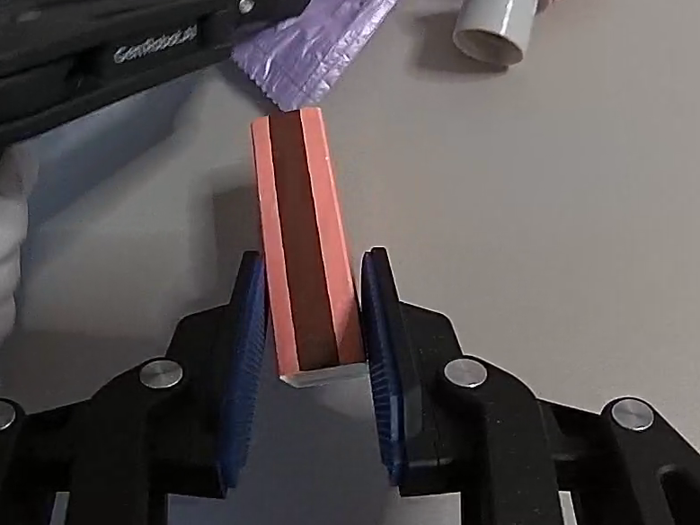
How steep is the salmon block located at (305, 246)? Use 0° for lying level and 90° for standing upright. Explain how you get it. Ends: lower (322, 381); upper (288, 110)
Axis, upper to lower (right, down, forward): [0.15, 0.93, -0.33]
Up: [-0.32, -0.31, -0.89]
Result: 3°
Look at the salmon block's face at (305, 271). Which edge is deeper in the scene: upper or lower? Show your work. Normal (right, down, forward): [-0.14, -0.31, -0.94]
Result: the upper edge
